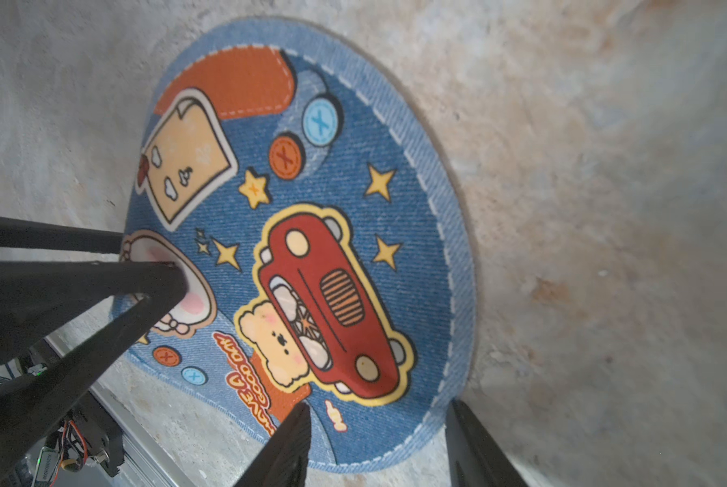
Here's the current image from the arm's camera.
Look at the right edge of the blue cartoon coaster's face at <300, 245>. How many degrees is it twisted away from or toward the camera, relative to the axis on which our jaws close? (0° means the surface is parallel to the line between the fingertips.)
23° toward
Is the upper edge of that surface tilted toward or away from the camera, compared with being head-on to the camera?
Toward
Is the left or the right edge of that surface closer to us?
Right
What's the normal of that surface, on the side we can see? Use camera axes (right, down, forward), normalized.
(-0.45, 0.24, -0.86)
